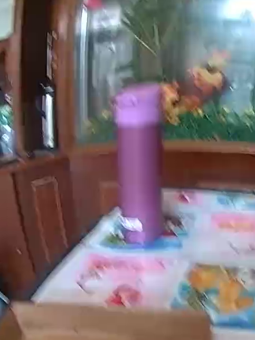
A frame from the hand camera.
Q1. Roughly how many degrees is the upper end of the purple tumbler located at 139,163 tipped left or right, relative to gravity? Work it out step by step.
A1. Ends: upper 138,84; lower 145,243
Axis, lower to upper (right, down, forward): x=-0.09, y=-0.97, z=-0.24
Up: x=-0.07, y=-0.97, z=-0.24
Result: 1 deg left

